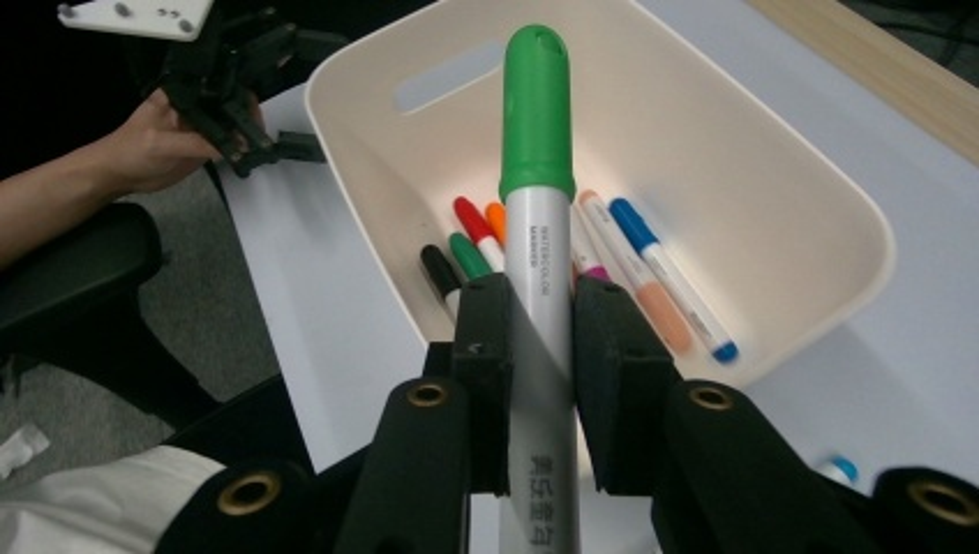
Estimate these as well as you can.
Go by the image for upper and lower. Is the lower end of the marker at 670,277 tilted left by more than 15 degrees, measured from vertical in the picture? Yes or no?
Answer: no
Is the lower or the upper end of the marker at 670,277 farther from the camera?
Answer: upper
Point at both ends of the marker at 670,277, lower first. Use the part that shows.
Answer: 731,360 and 613,200
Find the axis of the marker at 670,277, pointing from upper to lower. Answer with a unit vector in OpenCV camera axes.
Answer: x=0.43, y=0.79, z=-0.45
